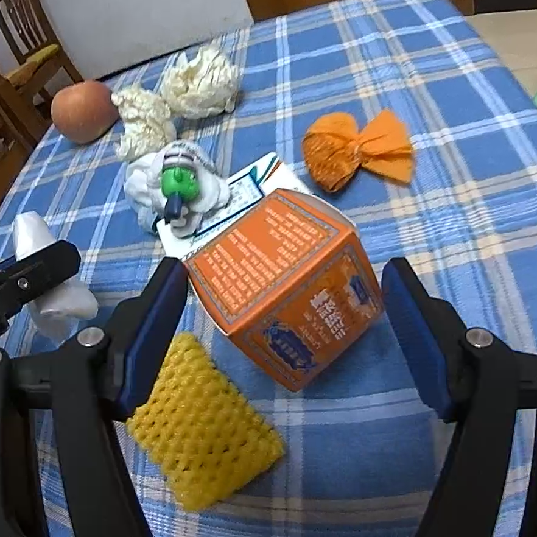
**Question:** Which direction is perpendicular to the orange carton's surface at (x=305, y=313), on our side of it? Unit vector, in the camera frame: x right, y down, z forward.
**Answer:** x=0.45, y=0.46, z=-0.77

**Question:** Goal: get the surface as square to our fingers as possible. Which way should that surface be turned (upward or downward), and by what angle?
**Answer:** Turn it 1 degree up.

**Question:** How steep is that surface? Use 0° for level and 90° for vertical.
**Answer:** 75 degrees.

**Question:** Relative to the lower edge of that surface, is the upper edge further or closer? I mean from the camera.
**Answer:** Closer.

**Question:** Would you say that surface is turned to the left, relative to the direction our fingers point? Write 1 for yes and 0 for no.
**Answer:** 0

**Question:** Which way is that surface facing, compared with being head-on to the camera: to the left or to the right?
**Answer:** Right.

